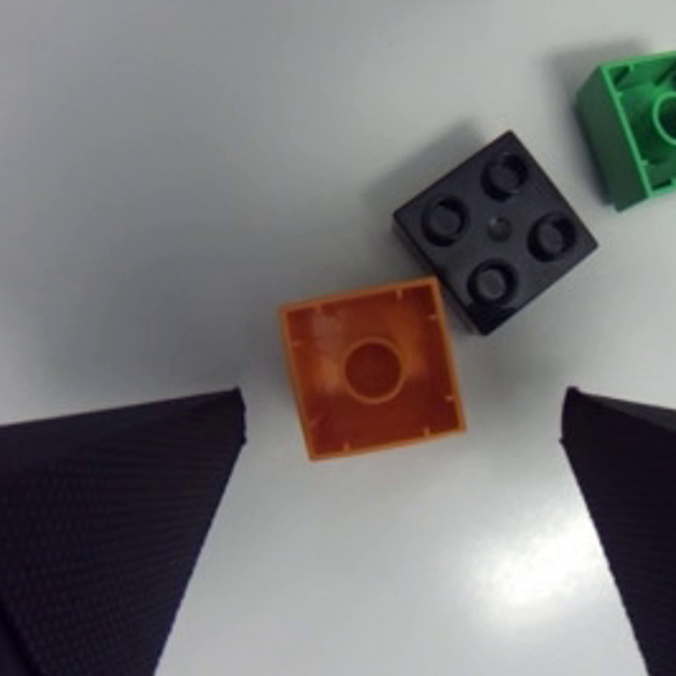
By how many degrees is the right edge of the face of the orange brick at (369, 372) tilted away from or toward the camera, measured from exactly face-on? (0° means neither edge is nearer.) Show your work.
Normal (right, down, forward): [-0.21, -0.02, -0.98]
Result: 9° toward

